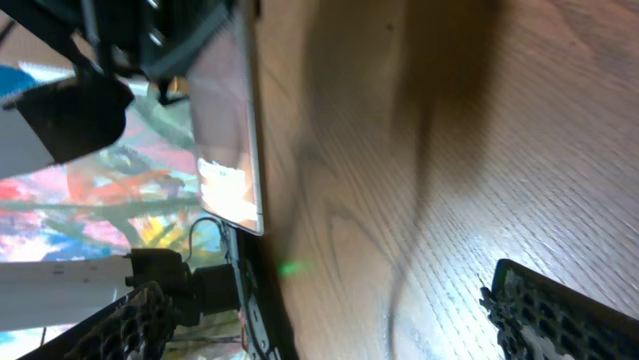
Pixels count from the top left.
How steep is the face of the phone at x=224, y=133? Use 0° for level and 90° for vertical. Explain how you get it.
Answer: Normal (right, down, forward): x=-0.73, y=0.16, z=-0.66
Up: x=-0.82, y=-0.03, z=-0.57
Result: 13°
